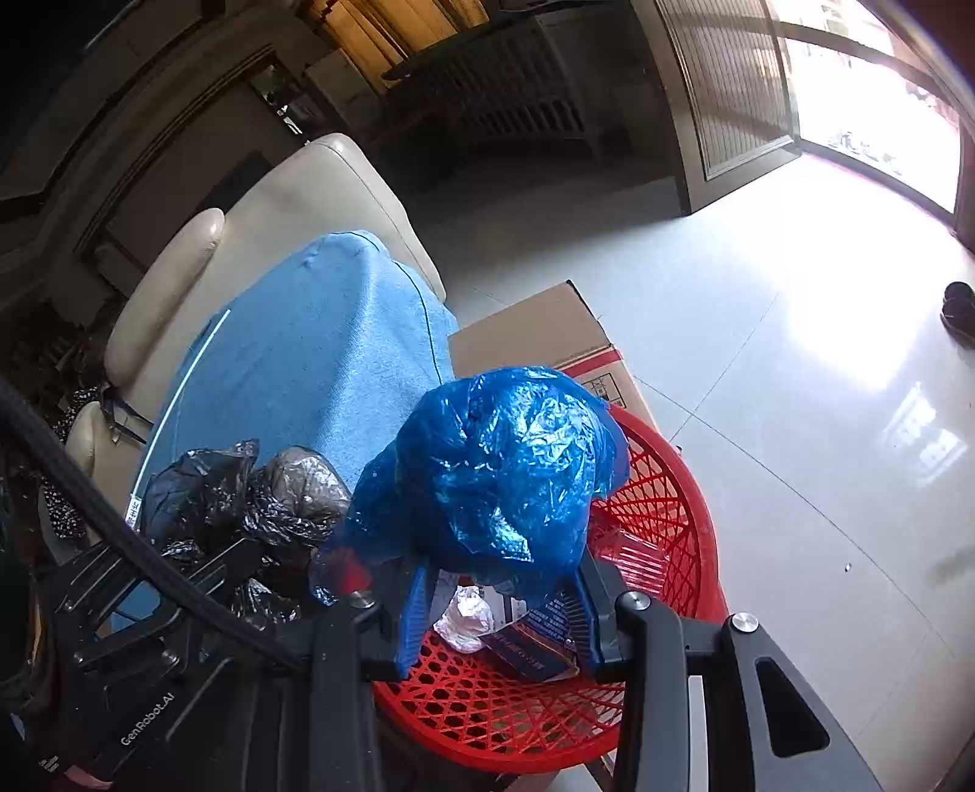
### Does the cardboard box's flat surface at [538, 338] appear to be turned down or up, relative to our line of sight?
Up

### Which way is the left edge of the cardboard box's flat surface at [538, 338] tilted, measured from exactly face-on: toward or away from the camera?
Away from the camera

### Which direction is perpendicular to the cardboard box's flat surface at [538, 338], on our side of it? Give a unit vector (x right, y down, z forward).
x=-0.36, y=-0.48, z=-0.80

